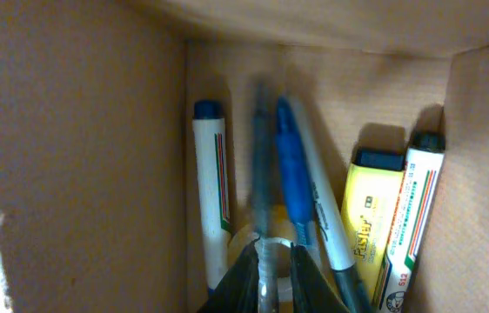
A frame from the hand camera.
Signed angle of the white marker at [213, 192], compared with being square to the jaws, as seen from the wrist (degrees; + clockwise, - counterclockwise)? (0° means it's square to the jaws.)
-1
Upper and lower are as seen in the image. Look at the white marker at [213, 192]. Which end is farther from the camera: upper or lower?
Lower
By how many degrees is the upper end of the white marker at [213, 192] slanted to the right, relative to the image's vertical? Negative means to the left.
-3
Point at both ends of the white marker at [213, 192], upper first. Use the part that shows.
[209, 100] and [219, 291]
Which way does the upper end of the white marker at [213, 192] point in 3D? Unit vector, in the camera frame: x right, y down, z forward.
[-0.03, -0.98, -0.18]
